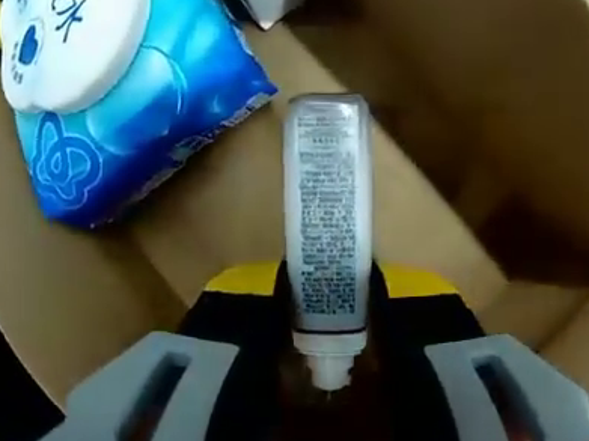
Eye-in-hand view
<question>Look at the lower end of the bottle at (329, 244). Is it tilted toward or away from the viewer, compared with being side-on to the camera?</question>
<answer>away</answer>
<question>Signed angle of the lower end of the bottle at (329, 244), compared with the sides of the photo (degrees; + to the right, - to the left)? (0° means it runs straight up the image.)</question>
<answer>0</answer>
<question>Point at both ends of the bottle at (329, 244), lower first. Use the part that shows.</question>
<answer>(330, 390) and (327, 95)</answer>
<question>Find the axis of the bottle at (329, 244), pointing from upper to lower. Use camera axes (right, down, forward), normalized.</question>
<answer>(0.02, 0.97, 0.25)</answer>
